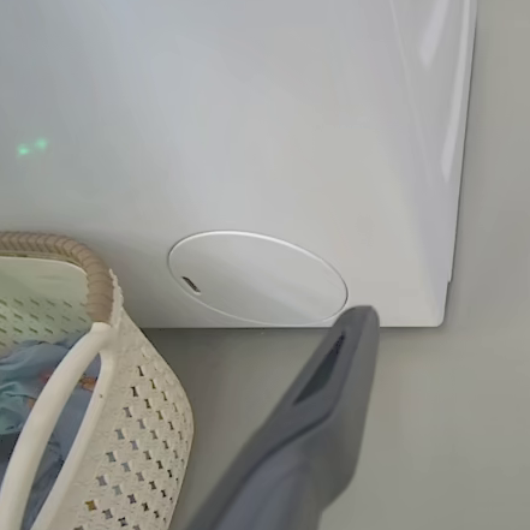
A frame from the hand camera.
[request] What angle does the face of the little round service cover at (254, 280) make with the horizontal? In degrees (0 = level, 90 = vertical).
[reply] 90°.
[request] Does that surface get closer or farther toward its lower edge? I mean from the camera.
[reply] Farther.
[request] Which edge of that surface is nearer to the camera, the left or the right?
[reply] Right.
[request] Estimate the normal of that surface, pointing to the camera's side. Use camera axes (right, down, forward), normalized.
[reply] [-0.24, 0.83, -0.51]
